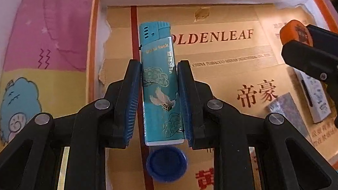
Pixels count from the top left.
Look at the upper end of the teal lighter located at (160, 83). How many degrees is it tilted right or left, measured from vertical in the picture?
2 degrees left
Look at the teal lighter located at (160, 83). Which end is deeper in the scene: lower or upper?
upper
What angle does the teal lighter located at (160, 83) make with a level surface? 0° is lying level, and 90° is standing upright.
6 degrees
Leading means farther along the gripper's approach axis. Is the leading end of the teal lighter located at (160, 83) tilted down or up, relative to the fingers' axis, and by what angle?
43 degrees up
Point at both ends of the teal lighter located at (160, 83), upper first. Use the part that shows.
(158, 21) and (162, 145)
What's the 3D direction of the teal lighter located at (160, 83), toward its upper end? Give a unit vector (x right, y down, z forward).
(-0.04, -0.99, 0.14)
